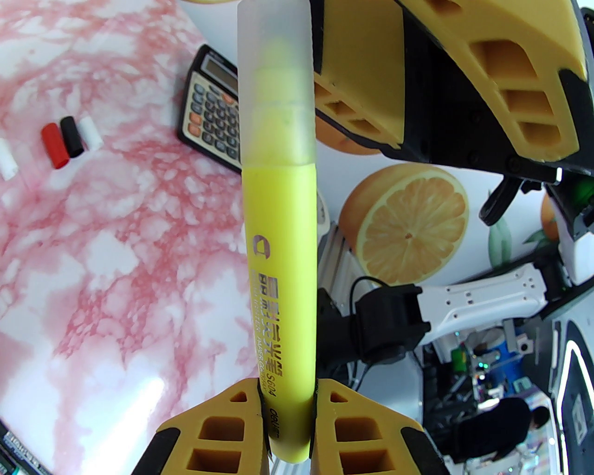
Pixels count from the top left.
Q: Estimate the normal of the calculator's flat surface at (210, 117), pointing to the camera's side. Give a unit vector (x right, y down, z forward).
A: [0.83, -0.27, -0.48]
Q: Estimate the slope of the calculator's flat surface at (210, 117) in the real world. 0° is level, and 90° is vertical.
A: 6 deg
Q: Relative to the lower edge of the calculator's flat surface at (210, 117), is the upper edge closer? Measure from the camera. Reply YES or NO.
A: NO
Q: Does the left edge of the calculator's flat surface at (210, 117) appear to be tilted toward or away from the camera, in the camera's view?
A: toward
